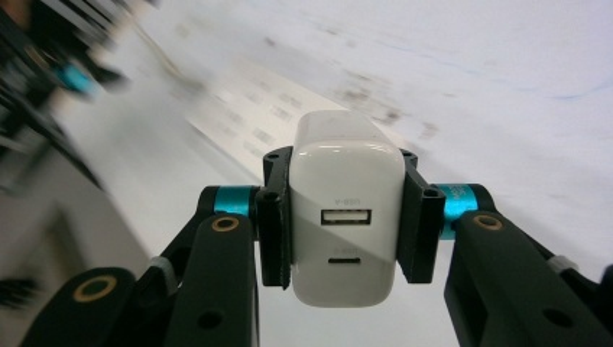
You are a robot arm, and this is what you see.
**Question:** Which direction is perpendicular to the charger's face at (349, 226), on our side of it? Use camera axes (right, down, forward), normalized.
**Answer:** x=0.01, y=0.28, z=-0.96

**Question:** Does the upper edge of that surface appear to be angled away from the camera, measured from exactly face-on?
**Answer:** no

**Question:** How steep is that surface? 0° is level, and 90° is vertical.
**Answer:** 45°

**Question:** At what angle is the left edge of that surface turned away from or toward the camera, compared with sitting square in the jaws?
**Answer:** 0°

